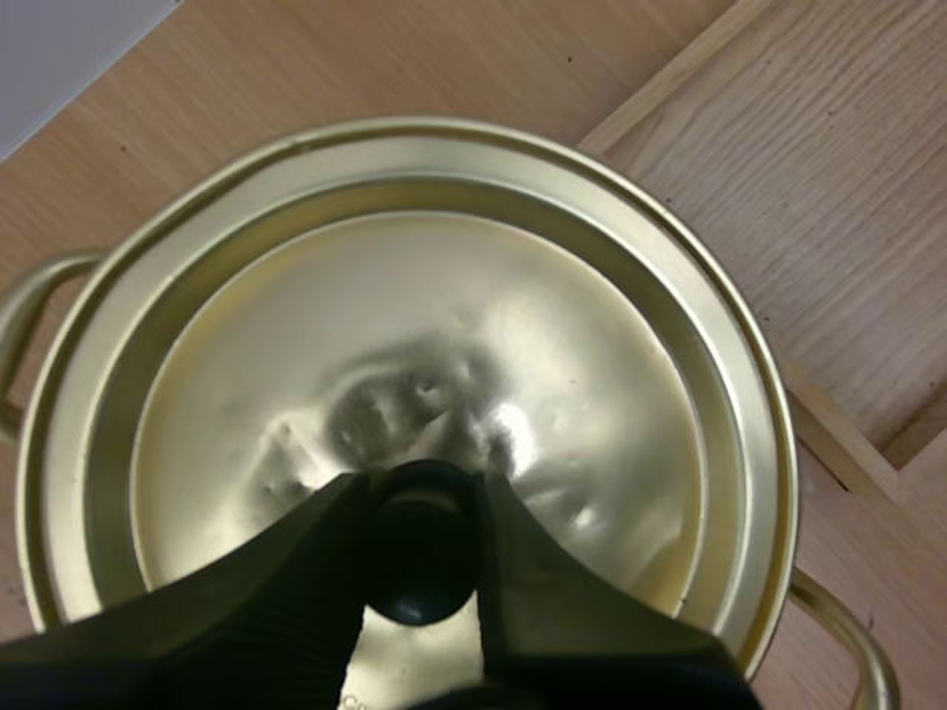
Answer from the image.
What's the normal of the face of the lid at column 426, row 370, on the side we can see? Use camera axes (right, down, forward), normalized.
x=0.03, y=0.04, z=-1.00
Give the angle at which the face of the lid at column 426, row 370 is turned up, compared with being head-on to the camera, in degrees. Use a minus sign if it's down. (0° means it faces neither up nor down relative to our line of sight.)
-4
